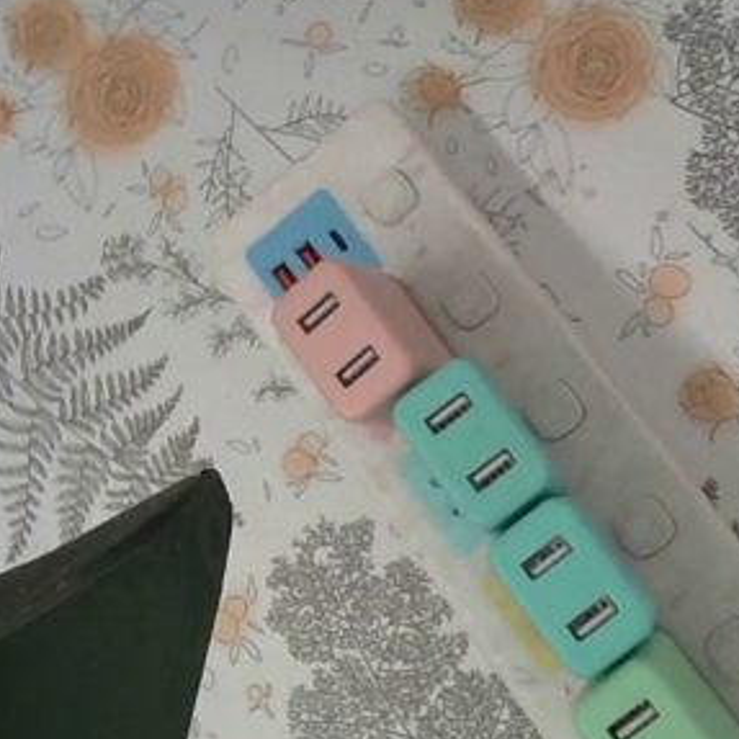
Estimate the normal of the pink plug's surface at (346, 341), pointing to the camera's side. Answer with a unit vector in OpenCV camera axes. (-0.39, -0.07, -0.92)
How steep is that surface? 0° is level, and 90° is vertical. 4°
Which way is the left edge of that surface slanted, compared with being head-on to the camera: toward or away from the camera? away
